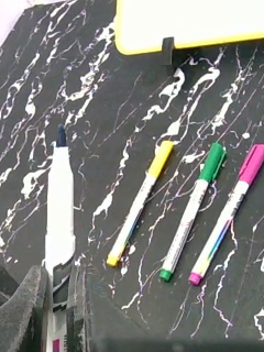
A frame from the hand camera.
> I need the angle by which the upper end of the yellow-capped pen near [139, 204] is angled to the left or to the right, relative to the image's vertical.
25° right
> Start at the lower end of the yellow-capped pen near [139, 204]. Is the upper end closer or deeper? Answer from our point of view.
Deeper
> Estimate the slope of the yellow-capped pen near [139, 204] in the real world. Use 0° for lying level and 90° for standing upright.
1°
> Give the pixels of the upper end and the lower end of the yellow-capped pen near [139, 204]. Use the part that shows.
[168, 140] and [110, 266]
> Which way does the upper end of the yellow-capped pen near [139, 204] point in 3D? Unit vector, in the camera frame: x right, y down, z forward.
x=0.39, y=-0.83, z=0.40
